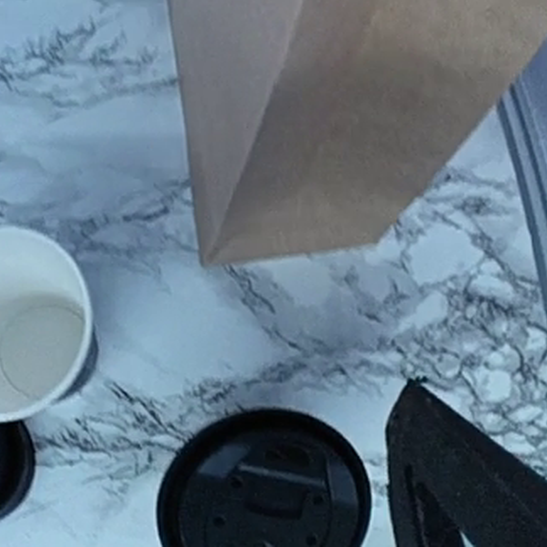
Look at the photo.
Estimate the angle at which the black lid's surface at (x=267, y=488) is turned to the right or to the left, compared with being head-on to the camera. 6 degrees to the right
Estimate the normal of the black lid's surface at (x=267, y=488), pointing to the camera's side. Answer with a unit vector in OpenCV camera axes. [0.11, -0.20, -0.97]
